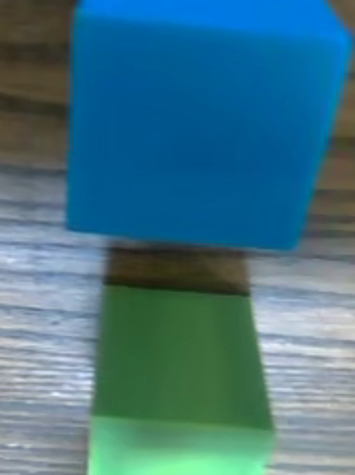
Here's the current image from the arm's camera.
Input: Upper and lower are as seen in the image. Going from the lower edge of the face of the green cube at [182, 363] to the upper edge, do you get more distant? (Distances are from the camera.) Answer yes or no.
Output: yes
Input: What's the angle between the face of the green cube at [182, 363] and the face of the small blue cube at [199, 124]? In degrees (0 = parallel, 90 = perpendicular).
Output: 88°
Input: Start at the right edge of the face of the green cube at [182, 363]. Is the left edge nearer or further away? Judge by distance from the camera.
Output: nearer
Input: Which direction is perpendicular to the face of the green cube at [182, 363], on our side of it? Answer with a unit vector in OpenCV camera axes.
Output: (0.11, -0.77, -0.62)
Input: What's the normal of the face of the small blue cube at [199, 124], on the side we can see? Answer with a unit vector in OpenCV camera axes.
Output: (0.03, 0.60, -0.80)
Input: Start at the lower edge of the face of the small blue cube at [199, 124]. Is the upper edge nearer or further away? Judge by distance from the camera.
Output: nearer
